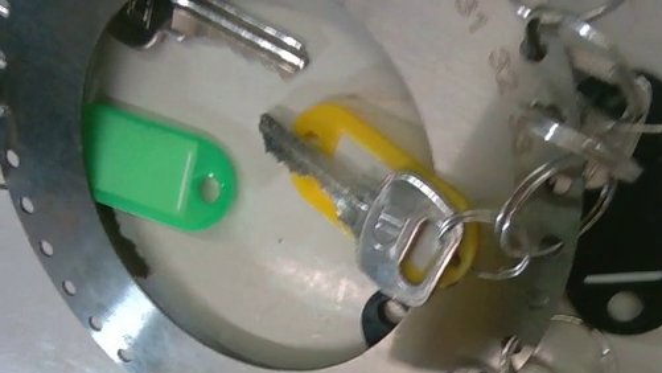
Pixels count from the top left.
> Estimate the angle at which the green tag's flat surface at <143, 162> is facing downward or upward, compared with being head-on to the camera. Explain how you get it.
Normal (right, down, forward): (-0.37, 0.07, -0.92)
Result: down by 4 deg
